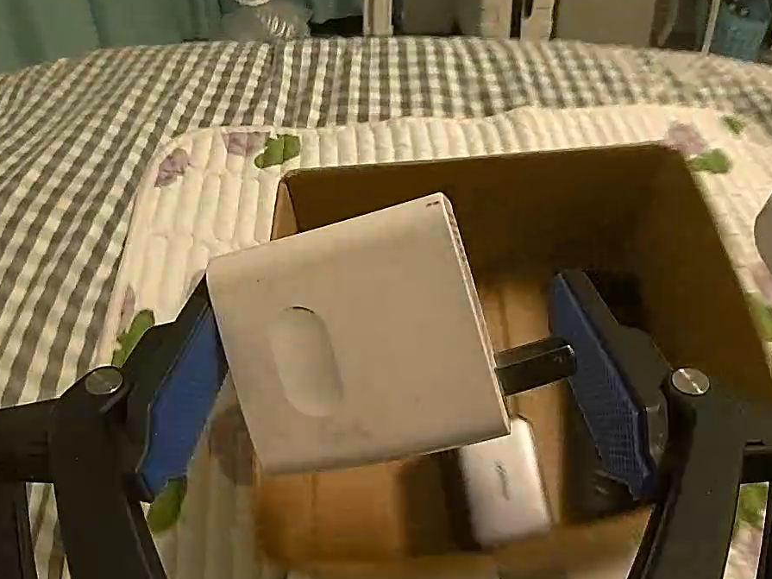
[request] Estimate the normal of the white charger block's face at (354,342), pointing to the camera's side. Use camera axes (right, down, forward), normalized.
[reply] x=-0.19, y=0.07, z=-0.98
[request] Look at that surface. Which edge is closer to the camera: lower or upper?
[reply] Upper
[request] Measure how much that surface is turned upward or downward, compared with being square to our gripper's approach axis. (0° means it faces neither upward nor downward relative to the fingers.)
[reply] Up by 27 degrees
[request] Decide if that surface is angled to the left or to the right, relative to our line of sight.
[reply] Left
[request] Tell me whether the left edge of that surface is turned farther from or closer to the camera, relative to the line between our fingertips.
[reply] Farther
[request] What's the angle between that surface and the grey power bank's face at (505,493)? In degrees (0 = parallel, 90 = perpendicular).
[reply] 37 degrees
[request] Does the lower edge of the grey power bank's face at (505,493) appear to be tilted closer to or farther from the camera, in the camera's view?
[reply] Closer
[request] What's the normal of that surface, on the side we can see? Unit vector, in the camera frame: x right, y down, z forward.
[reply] x=0.04, y=-0.50, z=-0.86
